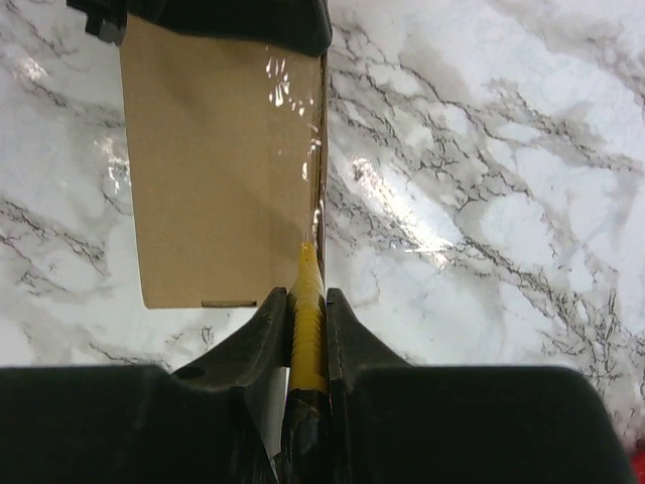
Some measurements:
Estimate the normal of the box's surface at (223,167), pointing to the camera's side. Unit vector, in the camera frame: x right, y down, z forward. [0.10, 0.23, -0.97]
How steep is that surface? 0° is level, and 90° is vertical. 1 degree
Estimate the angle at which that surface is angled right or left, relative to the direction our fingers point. right by 7 degrees
